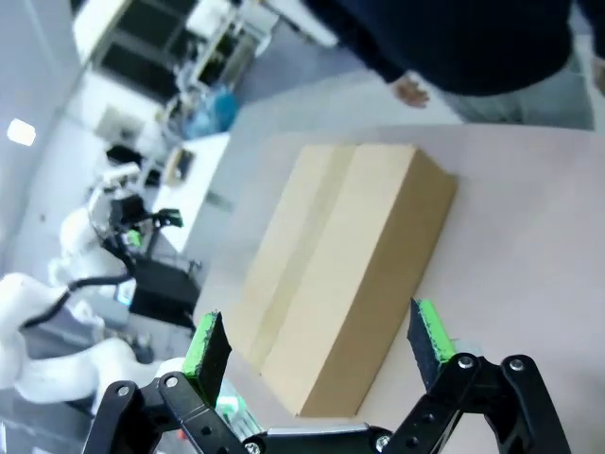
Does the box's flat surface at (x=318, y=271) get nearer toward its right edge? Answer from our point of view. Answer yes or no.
yes
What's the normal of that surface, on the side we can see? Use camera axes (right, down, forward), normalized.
x=-0.77, y=-0.32, z=-0.55
